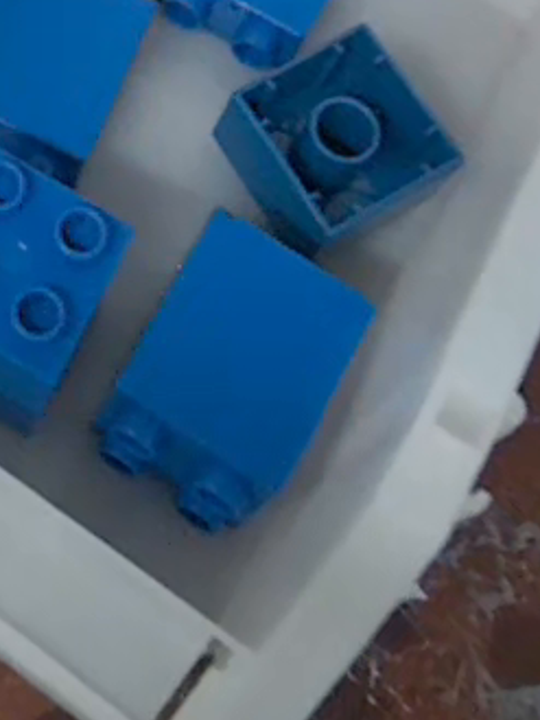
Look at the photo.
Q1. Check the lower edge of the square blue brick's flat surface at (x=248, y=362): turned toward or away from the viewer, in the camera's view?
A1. toward

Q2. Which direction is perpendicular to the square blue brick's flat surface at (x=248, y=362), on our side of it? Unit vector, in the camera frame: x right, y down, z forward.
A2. [0.26, -0.28, -0.92]

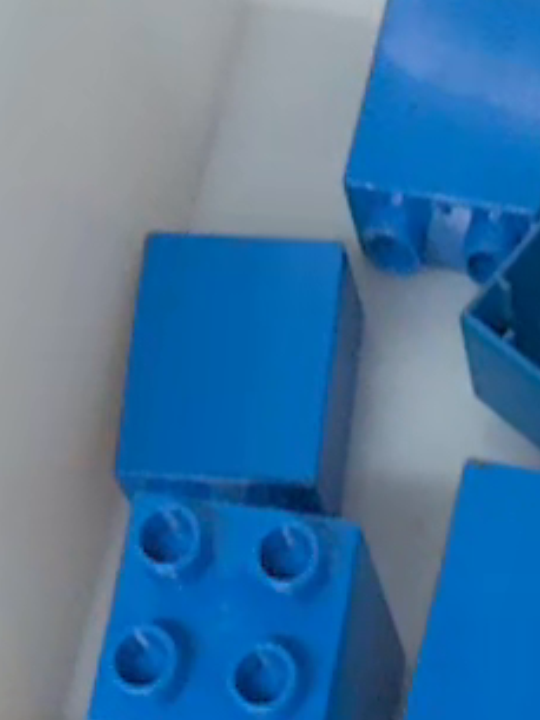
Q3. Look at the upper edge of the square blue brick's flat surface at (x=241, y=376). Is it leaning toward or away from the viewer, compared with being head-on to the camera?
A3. away

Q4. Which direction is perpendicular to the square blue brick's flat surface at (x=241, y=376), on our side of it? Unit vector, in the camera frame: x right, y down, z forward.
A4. [-0.22, -0.54, -0.81]

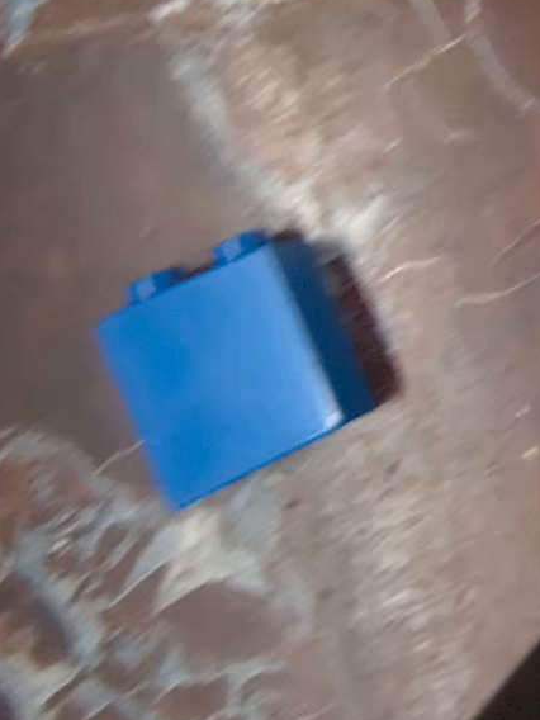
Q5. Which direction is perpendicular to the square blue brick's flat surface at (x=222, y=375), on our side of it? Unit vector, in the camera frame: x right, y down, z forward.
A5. [-0.45, 0.10, -0.89]

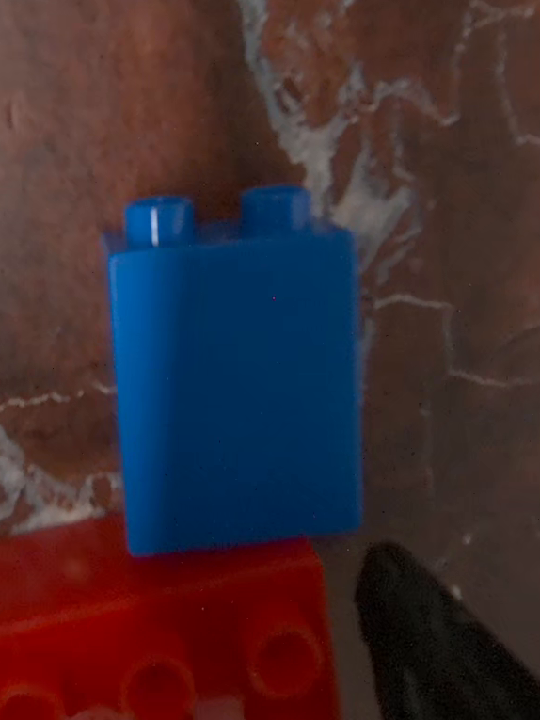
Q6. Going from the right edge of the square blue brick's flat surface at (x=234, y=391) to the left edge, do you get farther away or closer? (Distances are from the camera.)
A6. closer

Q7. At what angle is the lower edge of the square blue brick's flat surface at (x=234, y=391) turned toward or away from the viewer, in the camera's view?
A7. 21 degrees away

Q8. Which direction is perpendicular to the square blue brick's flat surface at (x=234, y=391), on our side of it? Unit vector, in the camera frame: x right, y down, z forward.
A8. [0.31, 0.31, -0.90]

